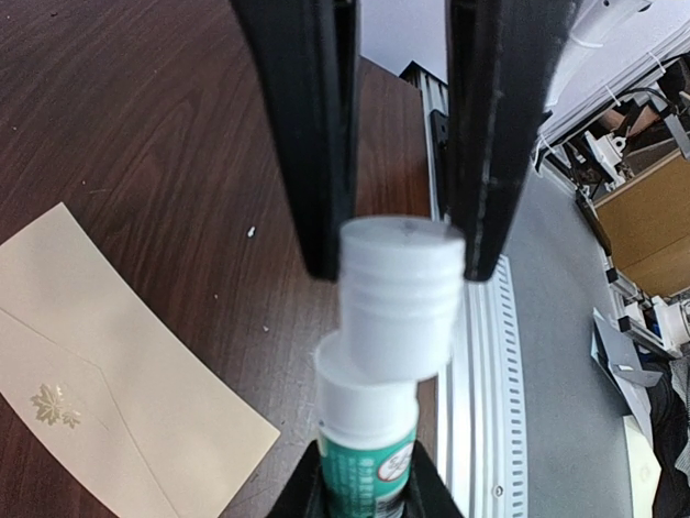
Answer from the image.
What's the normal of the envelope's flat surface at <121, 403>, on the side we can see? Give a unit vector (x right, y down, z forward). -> [0.49, -0.43, -0.76]
